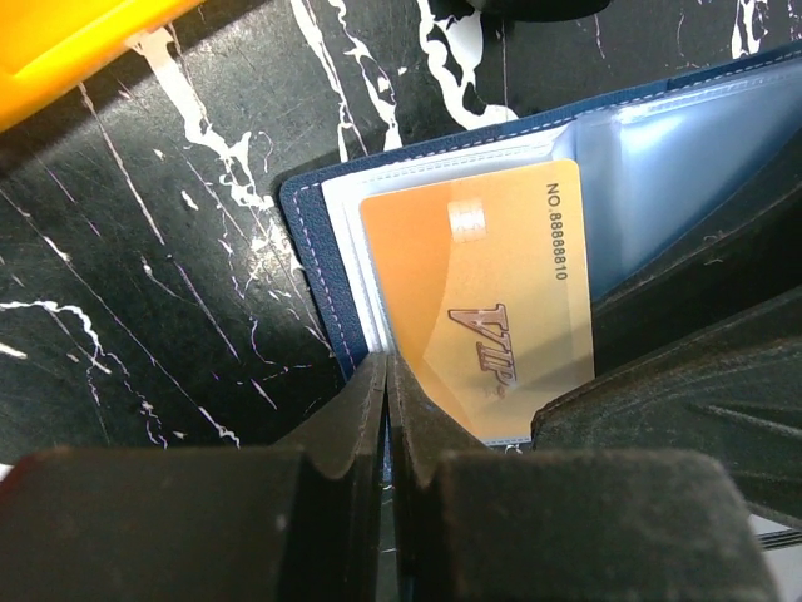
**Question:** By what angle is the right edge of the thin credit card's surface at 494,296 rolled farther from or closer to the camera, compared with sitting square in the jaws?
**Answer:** closer by 7 degrees

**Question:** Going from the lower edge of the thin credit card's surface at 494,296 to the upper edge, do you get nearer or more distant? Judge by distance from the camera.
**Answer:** nearer

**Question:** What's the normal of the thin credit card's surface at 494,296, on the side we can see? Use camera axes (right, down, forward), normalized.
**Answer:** (-0.11, 0.42, -0.90)

